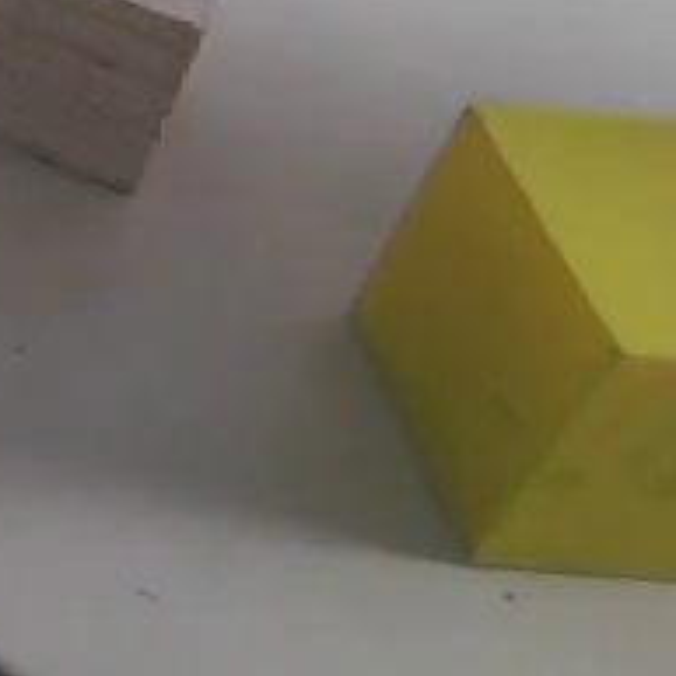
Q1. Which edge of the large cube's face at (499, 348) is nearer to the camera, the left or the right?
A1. right

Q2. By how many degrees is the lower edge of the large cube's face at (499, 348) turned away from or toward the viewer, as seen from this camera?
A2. 0°

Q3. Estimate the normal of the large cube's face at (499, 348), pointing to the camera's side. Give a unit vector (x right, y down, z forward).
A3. x=-0.89, y=0.00, z=-0.46

